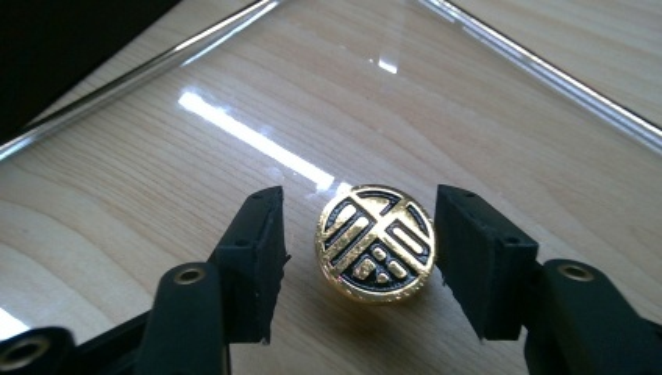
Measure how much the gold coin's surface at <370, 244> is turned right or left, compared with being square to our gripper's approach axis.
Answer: left by 1 degree
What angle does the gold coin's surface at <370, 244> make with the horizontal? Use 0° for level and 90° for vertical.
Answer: 10 degrees
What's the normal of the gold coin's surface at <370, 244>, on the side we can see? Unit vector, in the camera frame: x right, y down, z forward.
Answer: [0.00, -0.29, -0.96]
